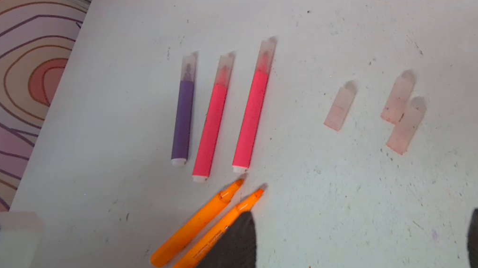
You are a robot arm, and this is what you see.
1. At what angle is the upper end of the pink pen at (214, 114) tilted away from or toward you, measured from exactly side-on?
Away from me by 14 degrees.
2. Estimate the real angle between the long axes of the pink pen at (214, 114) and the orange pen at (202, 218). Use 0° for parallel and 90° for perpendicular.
53 degrees.
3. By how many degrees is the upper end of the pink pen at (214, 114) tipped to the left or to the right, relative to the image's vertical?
To the right by 13 degrees.
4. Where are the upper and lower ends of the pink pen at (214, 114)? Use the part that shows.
(229, 51) and (199, 182)
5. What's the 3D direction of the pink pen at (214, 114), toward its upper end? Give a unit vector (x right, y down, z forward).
x=0.15, y=-0.97, z=0.19
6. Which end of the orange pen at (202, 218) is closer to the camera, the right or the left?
The right end.
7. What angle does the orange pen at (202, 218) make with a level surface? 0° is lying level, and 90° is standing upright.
0 degrees.
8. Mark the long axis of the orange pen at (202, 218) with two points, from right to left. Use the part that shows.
(243, 179) and (152, 265)
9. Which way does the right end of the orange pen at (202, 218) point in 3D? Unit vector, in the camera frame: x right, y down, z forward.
x=0.65, y=-0.60, z=-0.46
